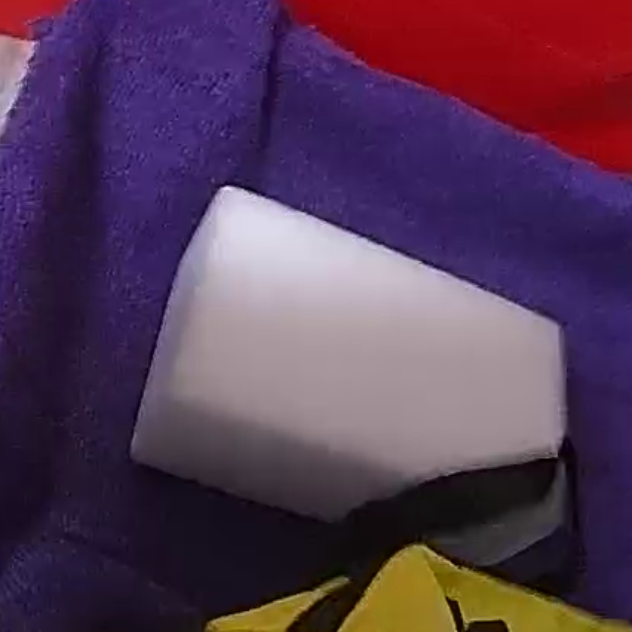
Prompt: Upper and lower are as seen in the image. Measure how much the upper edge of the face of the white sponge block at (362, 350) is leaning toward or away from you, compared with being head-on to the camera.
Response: 28 degrees away from me.

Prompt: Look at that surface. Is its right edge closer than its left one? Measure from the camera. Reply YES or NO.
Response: NO

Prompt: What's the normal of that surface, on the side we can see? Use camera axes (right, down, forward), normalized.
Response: [0.40, -0.46, -0.80]

